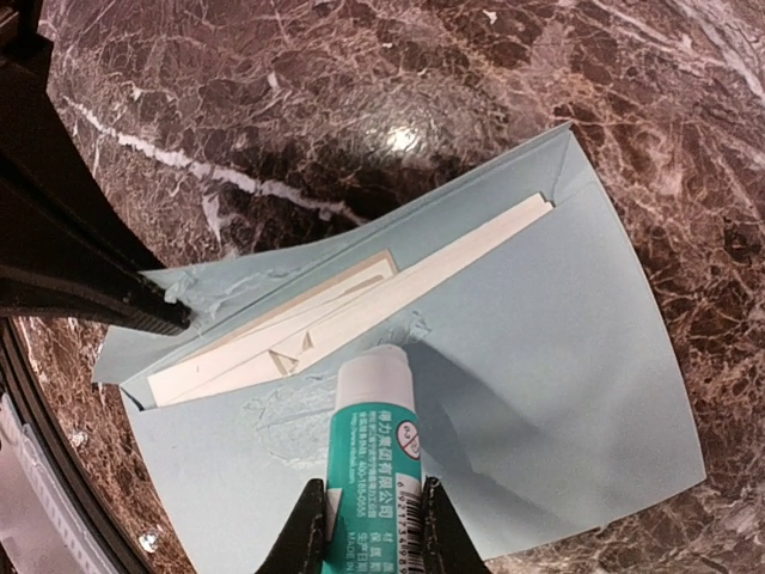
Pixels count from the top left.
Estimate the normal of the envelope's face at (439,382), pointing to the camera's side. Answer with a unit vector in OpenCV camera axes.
x=-0.36, y=0.03, z=-0.93

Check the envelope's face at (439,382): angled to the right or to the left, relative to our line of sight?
Left

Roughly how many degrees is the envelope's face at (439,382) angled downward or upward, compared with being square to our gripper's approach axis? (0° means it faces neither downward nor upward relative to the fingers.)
24° up

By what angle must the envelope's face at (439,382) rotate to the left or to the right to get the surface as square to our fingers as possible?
Turn it 24° right

